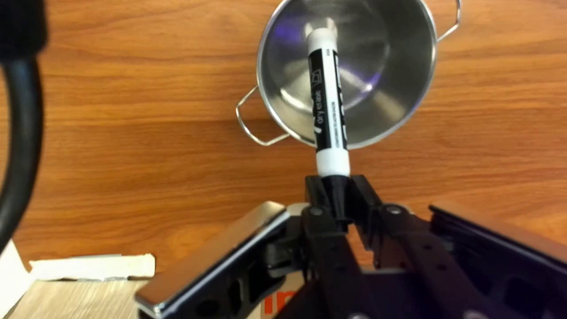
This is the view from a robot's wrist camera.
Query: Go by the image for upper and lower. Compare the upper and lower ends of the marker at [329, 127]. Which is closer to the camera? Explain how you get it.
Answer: Ends: upper [320, 28]; lower [338, 220]
Axis, lower to upper (right, down, forward): [-0.05, -0.96, 0.29]
Result: Lower.
